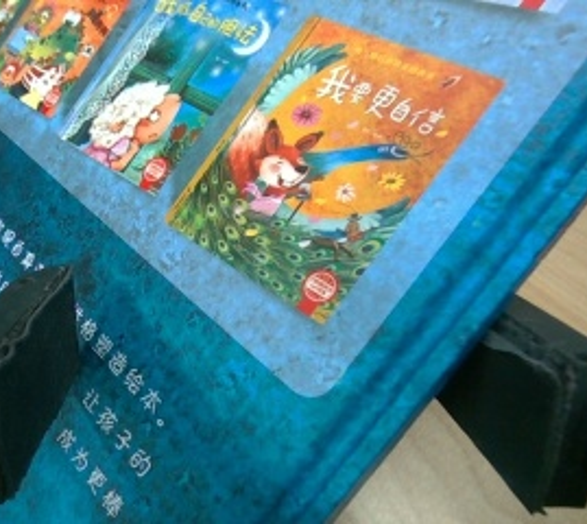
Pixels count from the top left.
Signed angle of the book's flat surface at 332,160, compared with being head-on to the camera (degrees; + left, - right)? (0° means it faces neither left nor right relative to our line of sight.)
15
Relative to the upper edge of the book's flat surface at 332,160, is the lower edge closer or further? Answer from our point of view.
Closer
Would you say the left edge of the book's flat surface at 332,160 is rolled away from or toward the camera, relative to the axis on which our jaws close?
Away
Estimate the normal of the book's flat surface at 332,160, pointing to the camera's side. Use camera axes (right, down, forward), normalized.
[-0.30, -0.21, -0.93]
